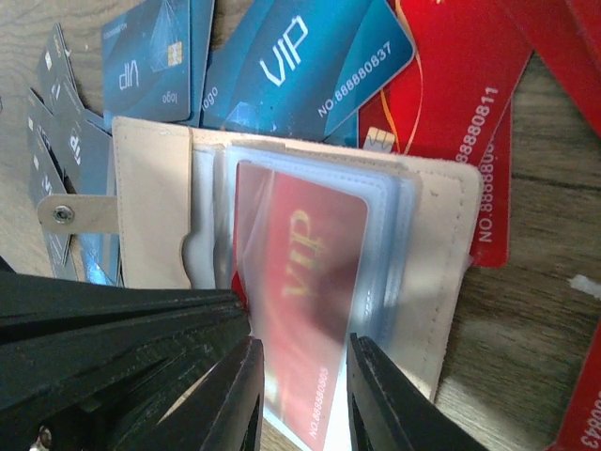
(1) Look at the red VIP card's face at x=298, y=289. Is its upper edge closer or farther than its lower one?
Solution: Closer
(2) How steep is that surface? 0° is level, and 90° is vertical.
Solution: 1°
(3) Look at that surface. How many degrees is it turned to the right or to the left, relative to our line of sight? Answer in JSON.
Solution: {"direction": "left", "degrees": 44}
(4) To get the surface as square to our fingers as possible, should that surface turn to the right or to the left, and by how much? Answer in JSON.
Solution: {"turn": "right", "degrees": 41}
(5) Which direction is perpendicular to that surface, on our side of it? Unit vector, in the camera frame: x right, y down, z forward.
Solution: x=-0.66, y=0.15, z=-0.74
